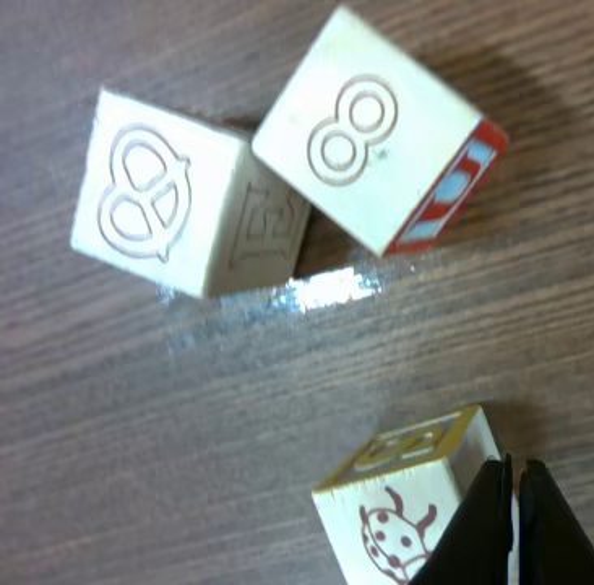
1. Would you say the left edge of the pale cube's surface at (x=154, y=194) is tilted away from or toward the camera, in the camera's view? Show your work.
Normal (right, down, forward): x=-0.50, y=0.13, z=-0.86
Result: Away.
